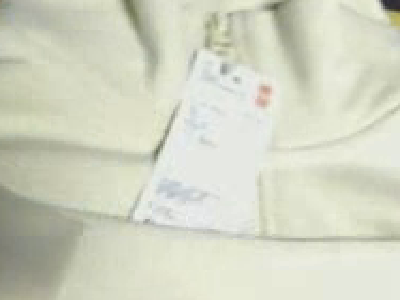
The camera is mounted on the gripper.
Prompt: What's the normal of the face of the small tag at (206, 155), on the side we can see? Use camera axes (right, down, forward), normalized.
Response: x=0.34, y=-0.48, z=-0.81

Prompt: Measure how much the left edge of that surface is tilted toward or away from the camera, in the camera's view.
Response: 23° toward

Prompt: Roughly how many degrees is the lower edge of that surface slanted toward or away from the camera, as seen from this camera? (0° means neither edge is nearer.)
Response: 30° toward

